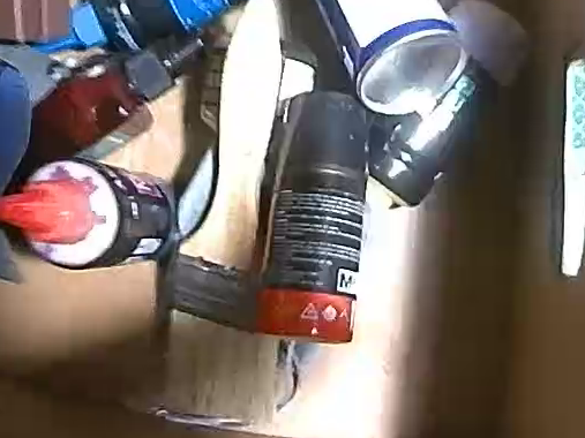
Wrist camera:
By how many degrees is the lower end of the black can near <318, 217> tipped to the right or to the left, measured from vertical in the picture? 6 degrees to the left
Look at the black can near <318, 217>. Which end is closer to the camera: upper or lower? The lower end
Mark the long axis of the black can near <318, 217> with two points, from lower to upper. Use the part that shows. <304, 340> and <331, 92>
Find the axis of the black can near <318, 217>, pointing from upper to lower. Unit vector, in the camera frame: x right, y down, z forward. x=-0.12, y=0.96, z=-0.24
